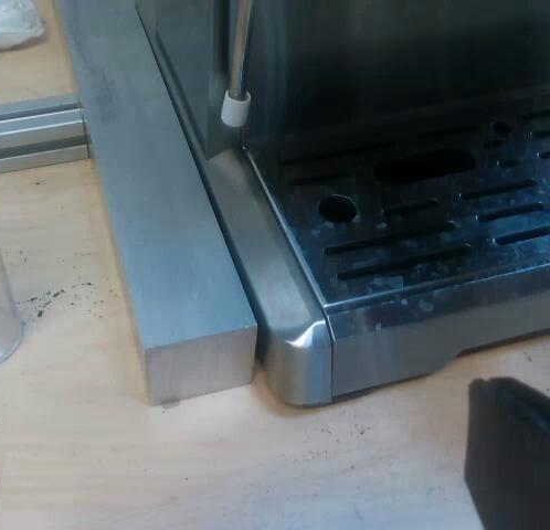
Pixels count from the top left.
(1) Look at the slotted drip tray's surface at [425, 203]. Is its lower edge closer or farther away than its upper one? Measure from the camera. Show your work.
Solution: Normal (right, down, forward): (0.08, -0.64, -0.77)
Result: Closer
